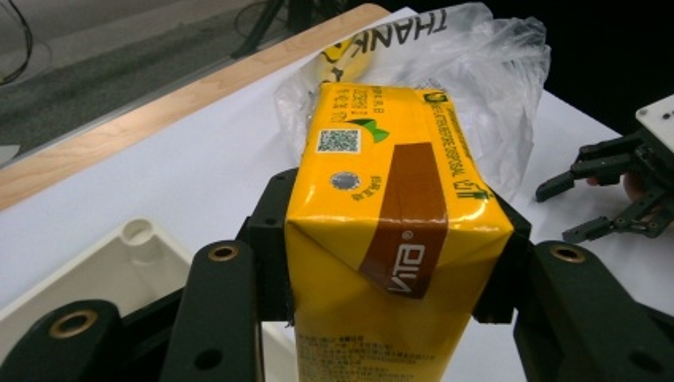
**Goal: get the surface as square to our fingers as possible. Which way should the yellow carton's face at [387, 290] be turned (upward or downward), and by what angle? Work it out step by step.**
Normal (right, down, forward): [-0.05, 0.55, -0.83]
Fingers: [0.00, -0.30, 0.95]
Result: Turn it 16° up

